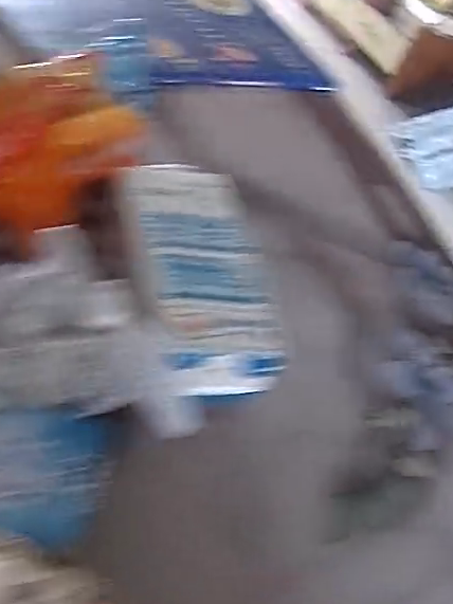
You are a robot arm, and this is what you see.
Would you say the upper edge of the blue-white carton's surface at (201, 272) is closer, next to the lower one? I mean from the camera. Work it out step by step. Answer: Normal (right, down, forward): x=0.35, y=-0.63, z=-0.69
Result: nope
